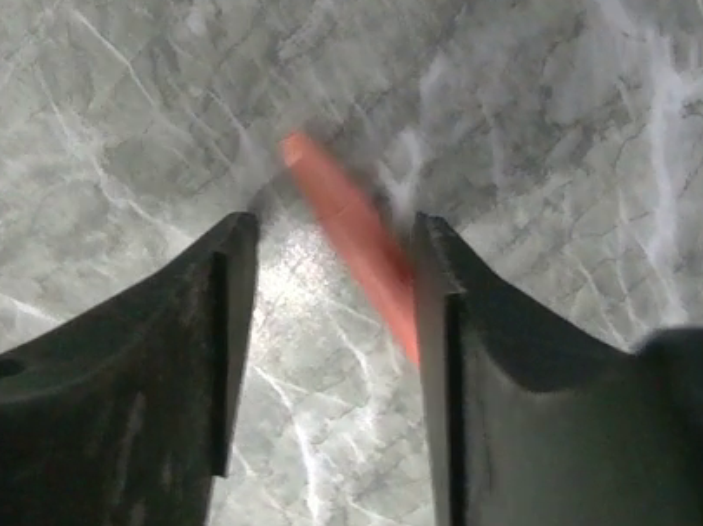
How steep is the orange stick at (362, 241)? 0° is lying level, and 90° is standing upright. 7 degrees
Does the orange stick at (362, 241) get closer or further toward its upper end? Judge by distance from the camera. closer
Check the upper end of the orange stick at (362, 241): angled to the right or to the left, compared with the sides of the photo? left
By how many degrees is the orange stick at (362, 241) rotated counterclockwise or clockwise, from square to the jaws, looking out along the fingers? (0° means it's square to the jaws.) CCW by 33 degrees
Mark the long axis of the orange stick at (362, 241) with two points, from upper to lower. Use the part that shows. (296, 130) and (430, 356)
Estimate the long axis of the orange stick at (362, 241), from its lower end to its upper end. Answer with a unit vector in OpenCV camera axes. [-0.48, -0.79, -0.38]
